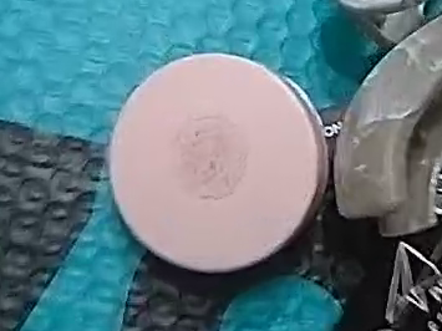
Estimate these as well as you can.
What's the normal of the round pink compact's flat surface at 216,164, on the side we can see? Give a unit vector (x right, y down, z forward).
(-0.27, 0.00, -0.96)
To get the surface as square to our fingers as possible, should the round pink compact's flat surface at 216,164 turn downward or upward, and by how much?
Turn it 30 degrees down
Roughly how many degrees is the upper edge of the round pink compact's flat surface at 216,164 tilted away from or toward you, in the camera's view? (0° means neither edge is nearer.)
0 degrees
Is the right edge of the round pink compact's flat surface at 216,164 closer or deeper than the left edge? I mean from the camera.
Closer
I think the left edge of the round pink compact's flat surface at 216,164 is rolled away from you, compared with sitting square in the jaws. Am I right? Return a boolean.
True
